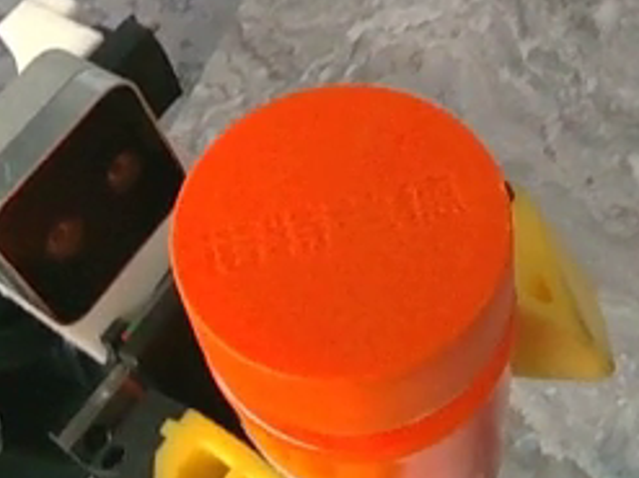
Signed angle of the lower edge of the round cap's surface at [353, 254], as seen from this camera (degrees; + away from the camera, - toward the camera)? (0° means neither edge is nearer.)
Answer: -29
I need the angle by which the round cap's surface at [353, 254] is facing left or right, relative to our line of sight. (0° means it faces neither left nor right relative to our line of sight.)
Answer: 5° left
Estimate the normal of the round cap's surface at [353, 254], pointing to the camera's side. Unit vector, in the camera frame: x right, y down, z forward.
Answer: [-0.10, -0.49, -0.86]
